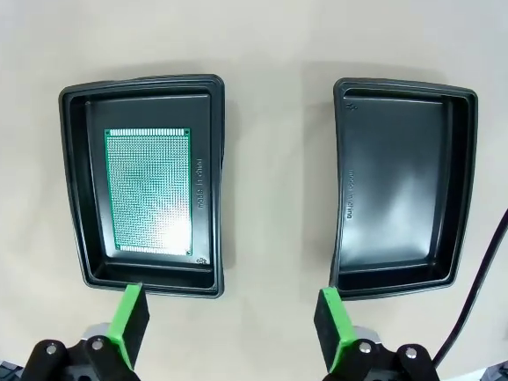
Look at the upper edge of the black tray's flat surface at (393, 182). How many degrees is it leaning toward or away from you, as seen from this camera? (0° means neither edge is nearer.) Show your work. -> Normal (right, down, forward): [0.00, 0.26, -0.96]
Result: 15° toward
